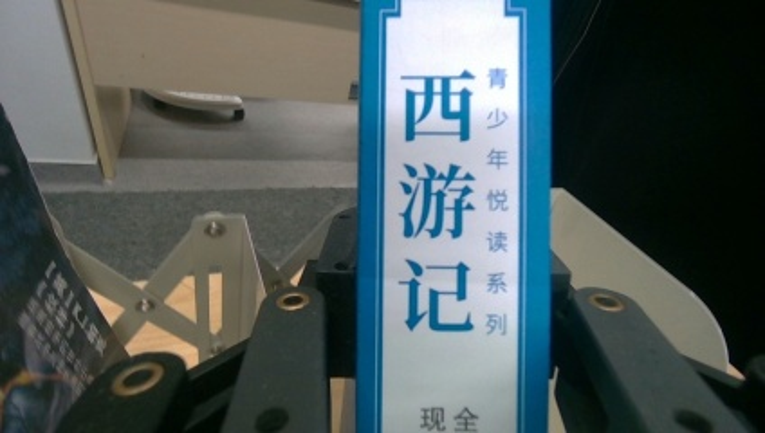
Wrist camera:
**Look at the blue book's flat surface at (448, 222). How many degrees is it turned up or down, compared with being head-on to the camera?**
2° down

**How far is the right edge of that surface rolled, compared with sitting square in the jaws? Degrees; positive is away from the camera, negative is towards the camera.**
-2

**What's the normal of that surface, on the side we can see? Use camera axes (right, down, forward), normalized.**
x=-0.03, y=0.02, z=-1.00

